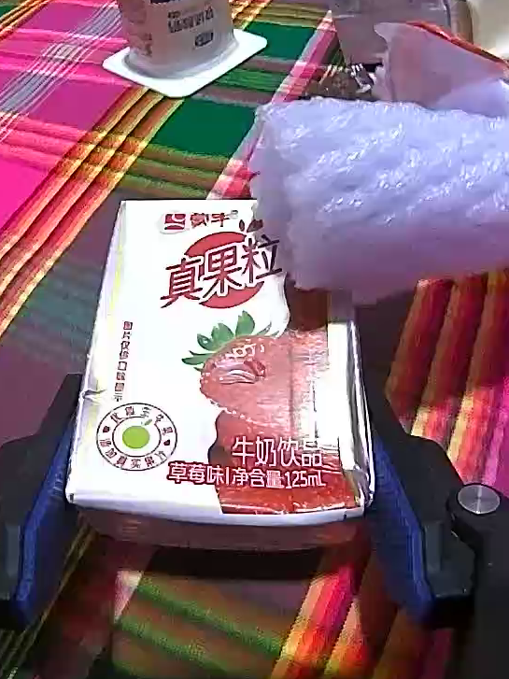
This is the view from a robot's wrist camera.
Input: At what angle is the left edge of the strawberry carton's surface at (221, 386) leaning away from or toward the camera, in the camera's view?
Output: 4 deg away.
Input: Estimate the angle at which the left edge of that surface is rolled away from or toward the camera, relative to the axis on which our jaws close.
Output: 5 deg away.
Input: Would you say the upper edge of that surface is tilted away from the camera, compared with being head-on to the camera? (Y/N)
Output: Y
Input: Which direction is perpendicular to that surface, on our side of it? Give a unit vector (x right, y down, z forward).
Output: x=-0.02, y=-0.52, z=-0.85
